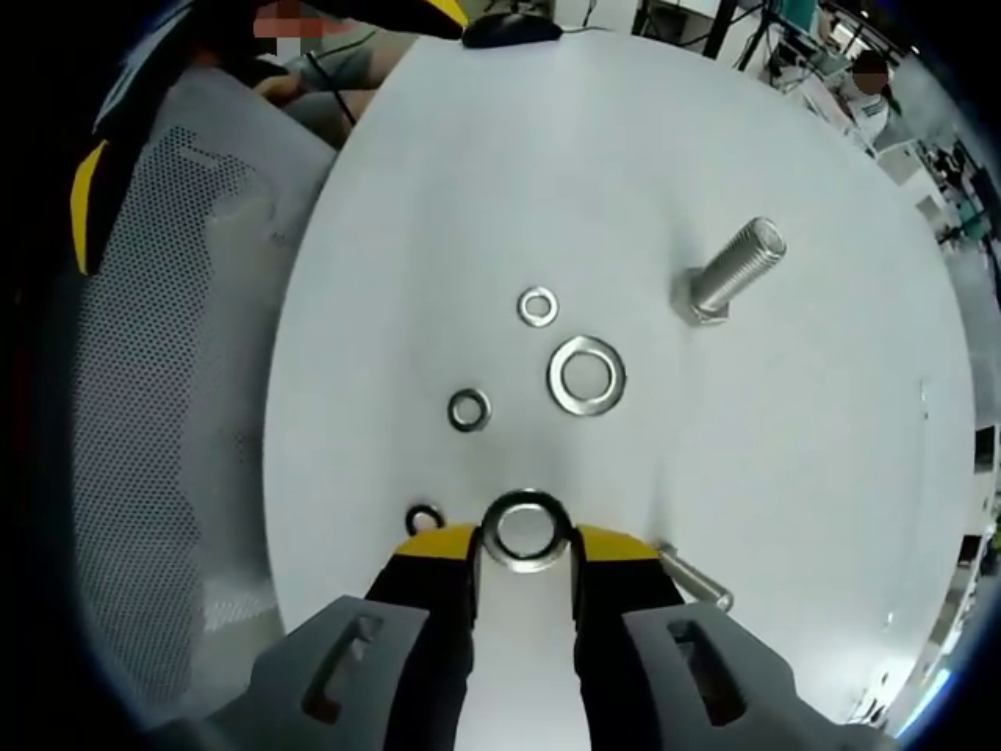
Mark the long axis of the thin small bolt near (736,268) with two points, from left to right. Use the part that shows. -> (691,307) and (778,229)
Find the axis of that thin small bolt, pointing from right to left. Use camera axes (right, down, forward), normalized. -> x=-0.01, y=0.25, z=0.97
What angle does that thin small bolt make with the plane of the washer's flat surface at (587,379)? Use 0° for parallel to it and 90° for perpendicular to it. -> 85°
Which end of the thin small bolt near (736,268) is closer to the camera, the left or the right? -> right
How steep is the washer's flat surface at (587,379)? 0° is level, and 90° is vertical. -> 0°
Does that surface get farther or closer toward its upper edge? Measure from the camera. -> farther
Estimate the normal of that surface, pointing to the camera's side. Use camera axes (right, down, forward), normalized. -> x=-0.05, y=-0.19, z=-0.98
